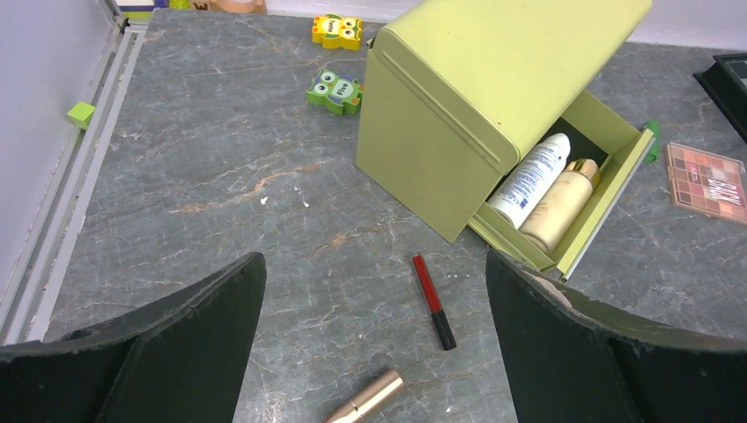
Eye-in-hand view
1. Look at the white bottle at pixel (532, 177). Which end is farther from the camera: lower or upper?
the upper end
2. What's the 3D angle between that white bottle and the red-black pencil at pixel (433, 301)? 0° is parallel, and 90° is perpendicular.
58°
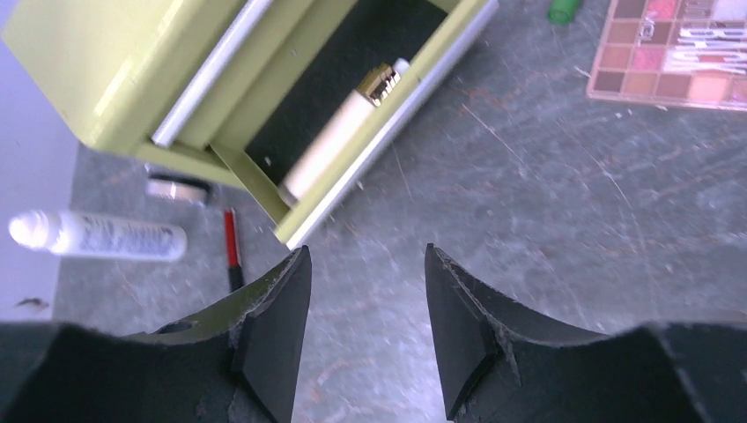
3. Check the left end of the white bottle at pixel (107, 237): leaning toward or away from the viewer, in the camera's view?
toward the viewer
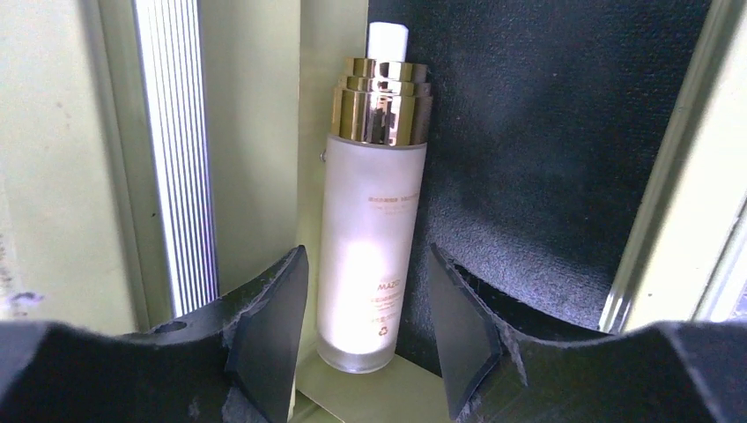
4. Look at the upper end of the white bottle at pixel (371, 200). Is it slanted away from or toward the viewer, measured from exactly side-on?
toward the viewer
